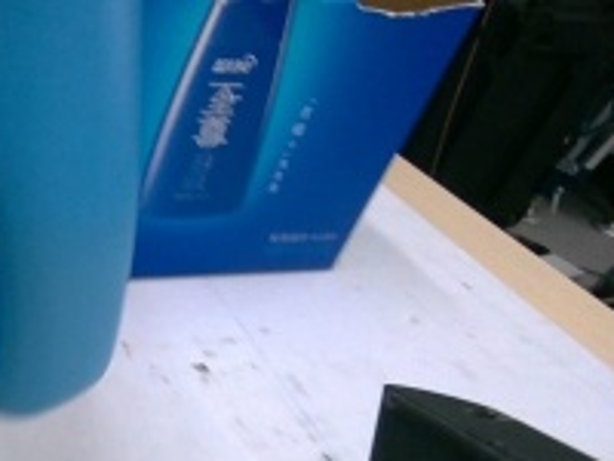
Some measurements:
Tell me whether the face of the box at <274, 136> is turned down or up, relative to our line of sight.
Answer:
Down.
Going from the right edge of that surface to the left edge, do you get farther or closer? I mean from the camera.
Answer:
Closer.
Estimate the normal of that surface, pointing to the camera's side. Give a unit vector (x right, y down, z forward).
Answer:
(0.49, 0.56, -0.67)
